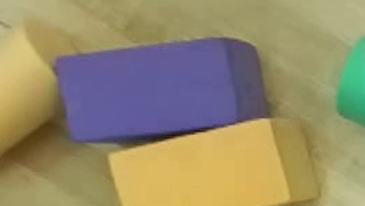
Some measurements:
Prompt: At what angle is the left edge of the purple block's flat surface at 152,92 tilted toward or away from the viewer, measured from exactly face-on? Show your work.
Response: Normal (right, down, forward): [-0.39, -0.07, -0.92]
Result: Away from the viewer by 24°.

